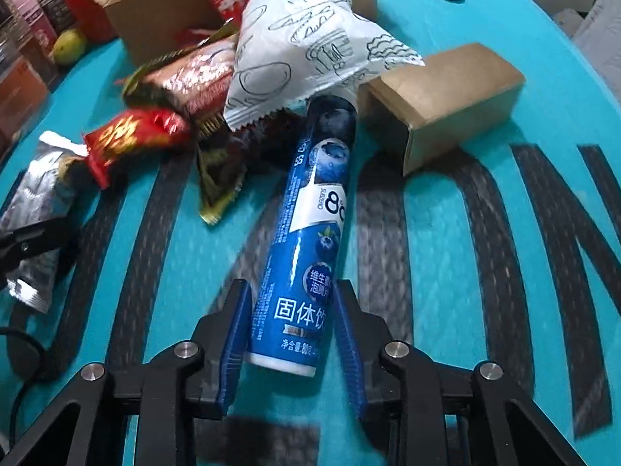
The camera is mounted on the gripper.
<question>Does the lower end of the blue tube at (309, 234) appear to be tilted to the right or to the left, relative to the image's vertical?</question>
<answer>Left</answer>
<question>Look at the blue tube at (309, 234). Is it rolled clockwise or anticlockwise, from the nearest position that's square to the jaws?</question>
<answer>Clockwise</answer>
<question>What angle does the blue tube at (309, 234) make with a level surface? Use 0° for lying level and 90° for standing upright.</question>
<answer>4 degrees</answer>
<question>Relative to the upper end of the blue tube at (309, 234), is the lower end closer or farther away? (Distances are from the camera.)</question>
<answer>Closer</answer>
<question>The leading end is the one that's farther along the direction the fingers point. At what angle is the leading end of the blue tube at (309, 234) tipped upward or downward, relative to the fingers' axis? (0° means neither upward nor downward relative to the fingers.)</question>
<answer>Up by 49 degrees</answer>
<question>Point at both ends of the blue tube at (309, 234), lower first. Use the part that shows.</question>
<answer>(279, 372) and (335, 95)</answer>
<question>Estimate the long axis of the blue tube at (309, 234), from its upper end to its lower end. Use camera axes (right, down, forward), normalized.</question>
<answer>x=-0.18, y=0.91, z=-0.36</answer>
